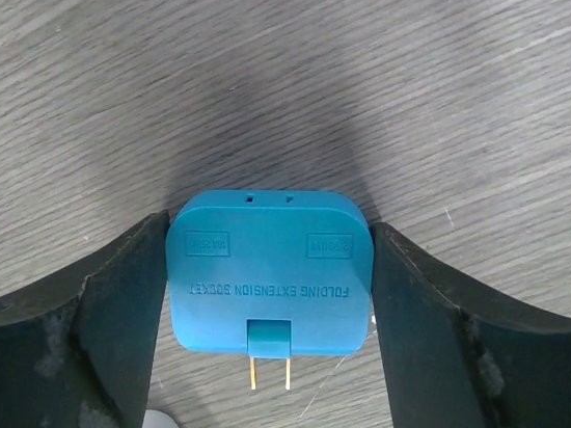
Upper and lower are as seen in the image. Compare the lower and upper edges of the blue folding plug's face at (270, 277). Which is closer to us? upper
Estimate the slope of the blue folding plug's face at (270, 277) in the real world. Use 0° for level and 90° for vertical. 7°
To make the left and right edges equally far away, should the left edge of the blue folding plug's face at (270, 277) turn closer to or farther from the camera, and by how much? turn it 3° closer to the camera
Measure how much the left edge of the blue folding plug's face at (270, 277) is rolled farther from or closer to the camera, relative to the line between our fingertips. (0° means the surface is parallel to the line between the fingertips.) 1° farther
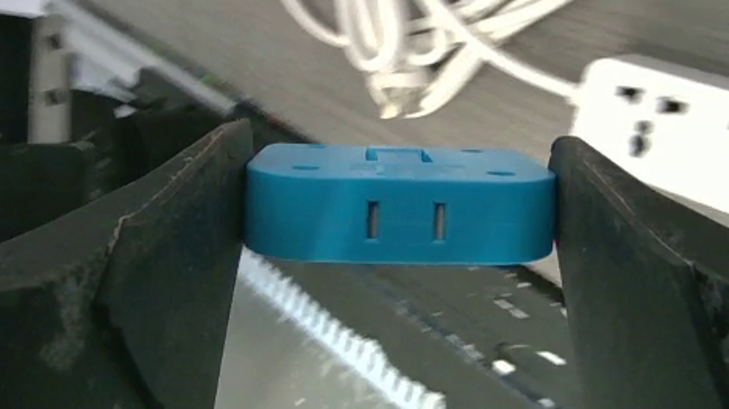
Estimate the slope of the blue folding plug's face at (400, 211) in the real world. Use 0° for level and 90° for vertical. 39°
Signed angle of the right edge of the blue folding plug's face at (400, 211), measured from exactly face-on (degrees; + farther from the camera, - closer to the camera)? -2
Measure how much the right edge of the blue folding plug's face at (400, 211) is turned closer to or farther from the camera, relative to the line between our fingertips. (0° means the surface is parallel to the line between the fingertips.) 1° closer
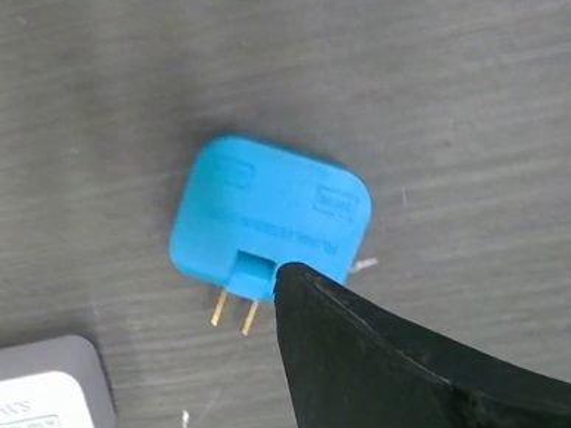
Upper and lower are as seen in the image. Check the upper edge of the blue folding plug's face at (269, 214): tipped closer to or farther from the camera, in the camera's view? closer
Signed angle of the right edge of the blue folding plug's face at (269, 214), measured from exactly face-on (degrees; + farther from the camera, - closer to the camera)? 5
